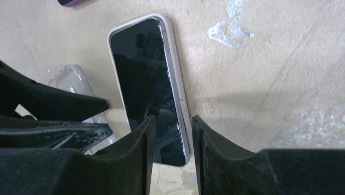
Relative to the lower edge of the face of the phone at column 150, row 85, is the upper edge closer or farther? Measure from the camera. Closer
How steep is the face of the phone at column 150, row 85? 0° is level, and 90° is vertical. 1 degree
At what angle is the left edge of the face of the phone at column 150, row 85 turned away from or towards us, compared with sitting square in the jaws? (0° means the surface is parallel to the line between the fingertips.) 26 degrees away
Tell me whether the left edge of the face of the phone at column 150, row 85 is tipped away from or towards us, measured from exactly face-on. Away
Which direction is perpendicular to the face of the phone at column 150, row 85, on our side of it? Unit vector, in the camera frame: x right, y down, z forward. [-0.45, 0.26, -0.86]
